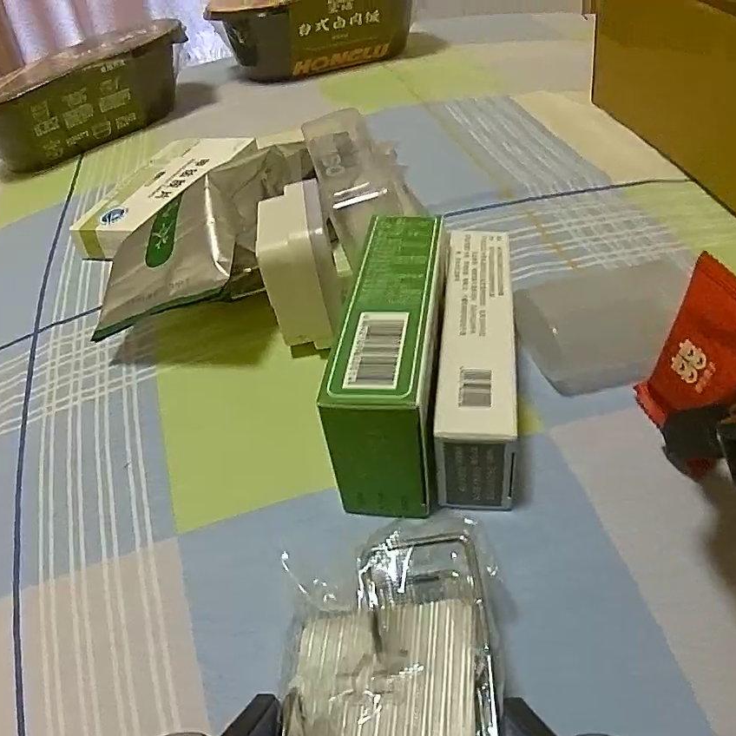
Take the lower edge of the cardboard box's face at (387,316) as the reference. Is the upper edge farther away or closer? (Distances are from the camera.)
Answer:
Farther away
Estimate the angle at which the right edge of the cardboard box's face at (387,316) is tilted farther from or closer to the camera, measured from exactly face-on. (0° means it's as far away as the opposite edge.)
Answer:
6 degrees closer to the camera
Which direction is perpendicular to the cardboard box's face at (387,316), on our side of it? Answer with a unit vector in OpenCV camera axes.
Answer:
(-0.09, -0.73, -0.67)
